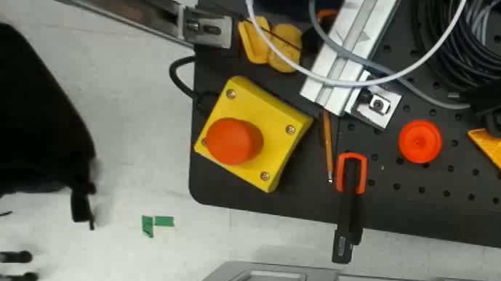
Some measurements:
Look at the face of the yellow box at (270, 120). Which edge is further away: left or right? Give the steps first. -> Normal (right, down, forward): (-0.24, -0.08, -0.97)
Result: the left edge
